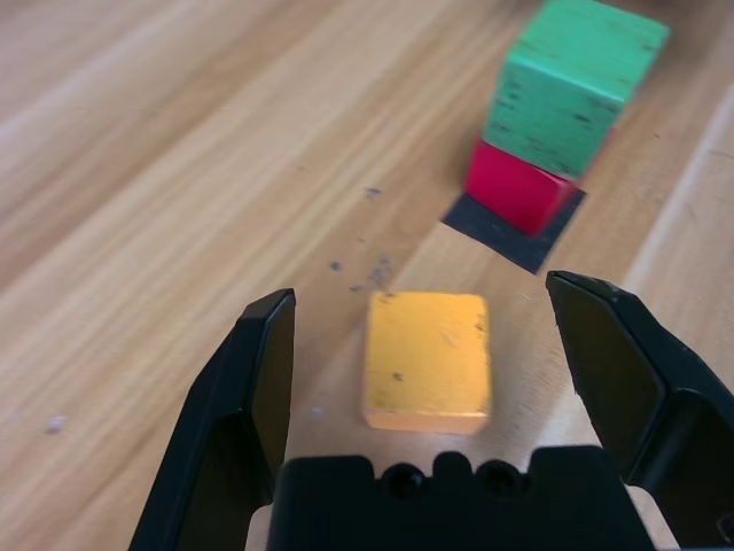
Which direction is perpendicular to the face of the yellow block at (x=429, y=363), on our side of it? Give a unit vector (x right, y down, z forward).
(-0.05, -0.44, -0.90)
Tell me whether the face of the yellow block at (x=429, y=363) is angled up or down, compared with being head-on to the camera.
up
